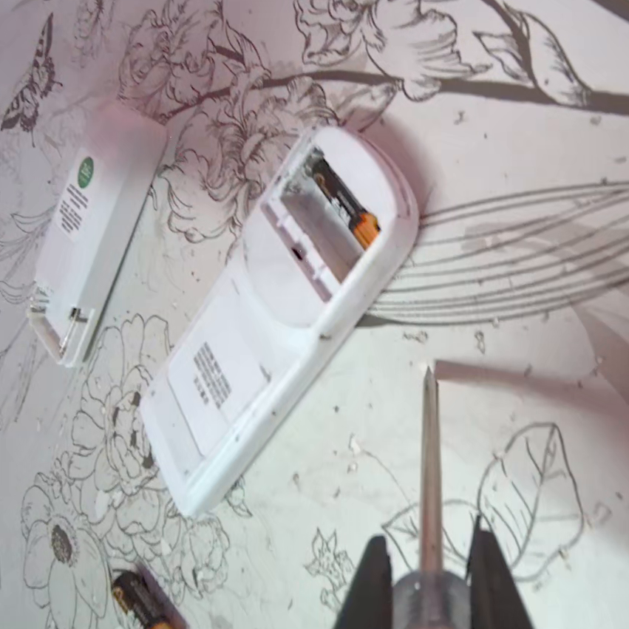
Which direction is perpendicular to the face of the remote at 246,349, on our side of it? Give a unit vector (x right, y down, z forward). [-0.70, -0.07, -0.71]
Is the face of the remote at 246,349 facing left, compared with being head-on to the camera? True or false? True.
